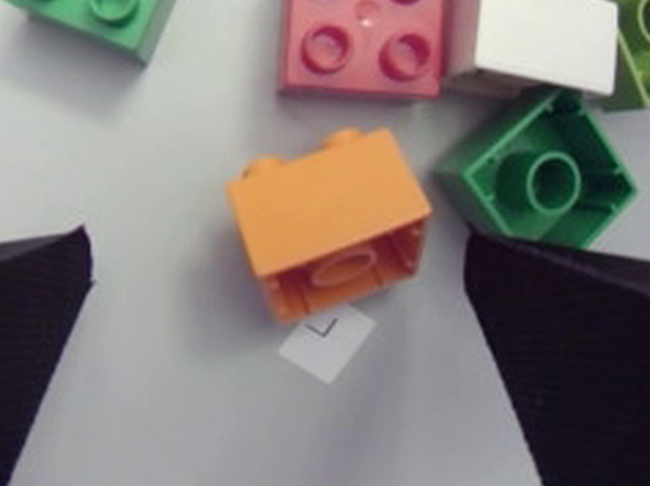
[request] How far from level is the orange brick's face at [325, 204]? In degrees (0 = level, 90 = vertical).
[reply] 26 deg
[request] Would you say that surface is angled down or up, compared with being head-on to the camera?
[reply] up
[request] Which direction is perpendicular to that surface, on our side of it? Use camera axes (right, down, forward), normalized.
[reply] x=-0.02, y=-0.26, z=-0.96
